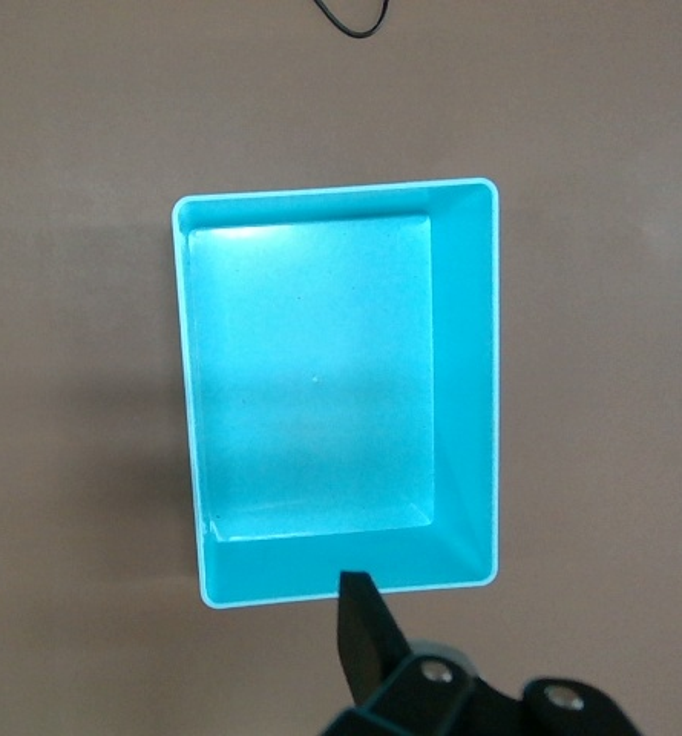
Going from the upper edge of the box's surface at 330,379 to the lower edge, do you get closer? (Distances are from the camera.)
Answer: no
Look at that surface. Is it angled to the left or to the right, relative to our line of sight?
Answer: right
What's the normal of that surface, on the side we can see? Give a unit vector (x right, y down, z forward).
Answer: x=0.24, y=0.12, z=-0.96
